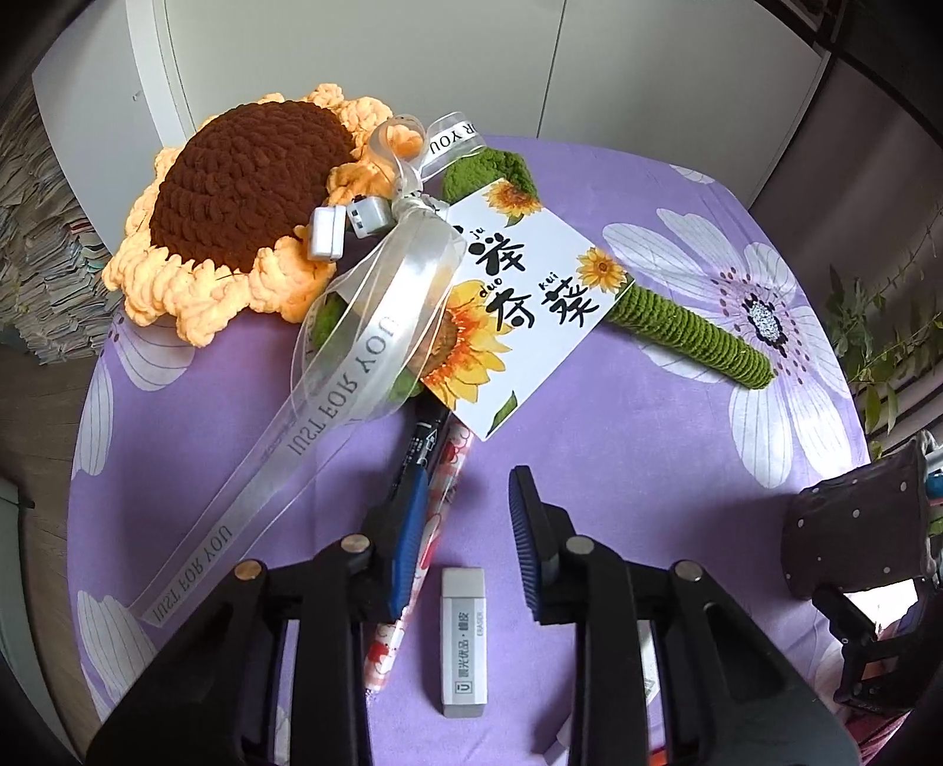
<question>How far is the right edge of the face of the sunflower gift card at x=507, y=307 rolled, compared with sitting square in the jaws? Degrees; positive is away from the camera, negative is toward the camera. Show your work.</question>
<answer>Normal (right, down, forward): [0.13, -0.31, -0.94]
Line between the fingertips: [1.00, 0.01, 0.01]
Result: 7</answer>
